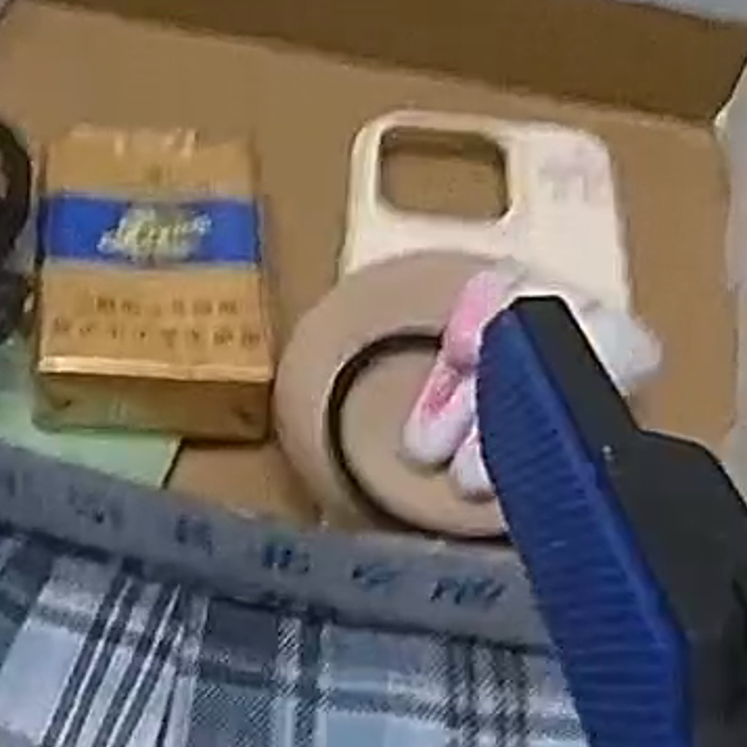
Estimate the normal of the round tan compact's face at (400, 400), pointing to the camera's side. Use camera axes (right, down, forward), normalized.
x=0.11, y=-0.66, z=-0.74

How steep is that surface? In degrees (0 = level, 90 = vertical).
1 deg

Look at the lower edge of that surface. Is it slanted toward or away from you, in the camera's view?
Toward me

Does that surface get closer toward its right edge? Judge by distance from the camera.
No

